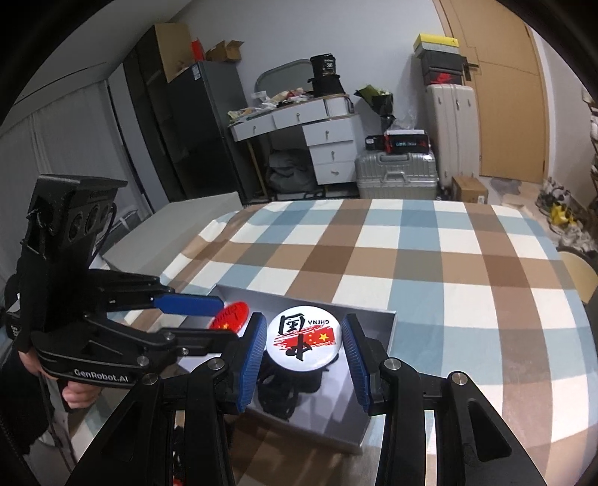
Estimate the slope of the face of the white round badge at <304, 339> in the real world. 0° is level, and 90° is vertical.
13 deg
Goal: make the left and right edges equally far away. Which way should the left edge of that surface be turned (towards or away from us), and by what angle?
turn it 2 deg towards us
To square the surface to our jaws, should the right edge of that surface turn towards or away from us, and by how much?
turn it 2 deg away from us
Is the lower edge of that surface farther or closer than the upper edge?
closer
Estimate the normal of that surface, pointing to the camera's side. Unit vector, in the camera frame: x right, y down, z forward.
[-0.05, -0.80, -0.60]
